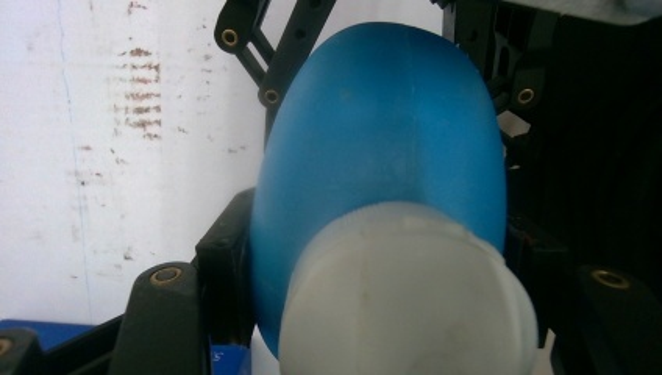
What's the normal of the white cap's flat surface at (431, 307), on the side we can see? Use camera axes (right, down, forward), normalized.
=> (-0.03, -0.13, -0.99)
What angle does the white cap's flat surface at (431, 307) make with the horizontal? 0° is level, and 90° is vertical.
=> 22 degrees
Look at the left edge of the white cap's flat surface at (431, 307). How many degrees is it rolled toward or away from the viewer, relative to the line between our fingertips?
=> 1 degree away
